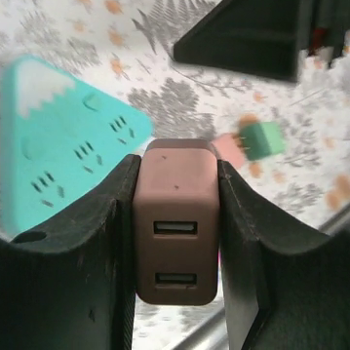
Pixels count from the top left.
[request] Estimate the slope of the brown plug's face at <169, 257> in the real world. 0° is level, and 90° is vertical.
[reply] 52°
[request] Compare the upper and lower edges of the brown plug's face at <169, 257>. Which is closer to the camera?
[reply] upper
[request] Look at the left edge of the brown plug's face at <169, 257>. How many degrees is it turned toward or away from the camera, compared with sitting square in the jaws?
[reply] 0°
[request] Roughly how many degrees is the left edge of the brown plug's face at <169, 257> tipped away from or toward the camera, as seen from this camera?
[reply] 3° away
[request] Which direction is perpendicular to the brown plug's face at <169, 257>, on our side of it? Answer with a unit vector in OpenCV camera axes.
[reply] [-0.02, 0.40, -0.92]
